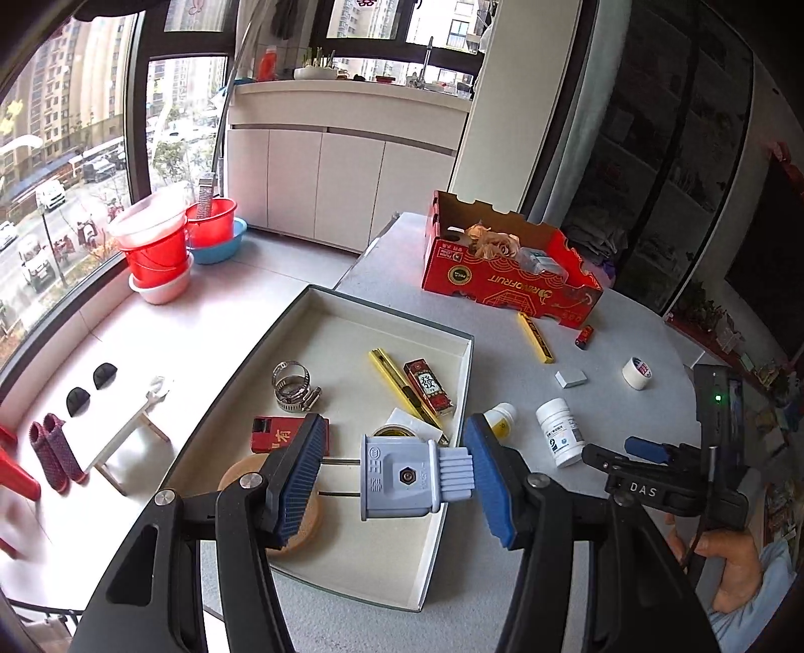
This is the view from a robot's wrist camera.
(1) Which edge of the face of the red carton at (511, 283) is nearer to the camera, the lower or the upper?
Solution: Upper
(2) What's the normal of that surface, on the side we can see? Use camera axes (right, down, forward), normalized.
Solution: (-0.09, 0.68, -0.73)
